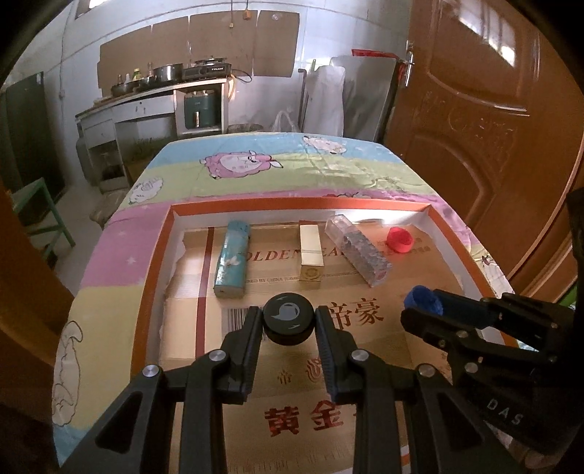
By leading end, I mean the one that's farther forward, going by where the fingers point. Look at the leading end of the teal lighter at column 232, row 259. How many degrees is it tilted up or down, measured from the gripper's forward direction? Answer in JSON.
{"direction": "up", "degrees": 29}
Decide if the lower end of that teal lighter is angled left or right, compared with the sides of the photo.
left
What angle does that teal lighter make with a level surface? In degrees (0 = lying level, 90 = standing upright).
3°
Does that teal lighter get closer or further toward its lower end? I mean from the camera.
closer
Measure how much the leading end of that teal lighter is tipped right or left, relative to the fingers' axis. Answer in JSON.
{"direction": "left", "degrees": 4}
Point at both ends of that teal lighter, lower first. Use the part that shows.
column 227, row 298 and column 239, row 221
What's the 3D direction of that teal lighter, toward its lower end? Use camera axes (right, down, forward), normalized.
(0.08, 0.64, -0.77)
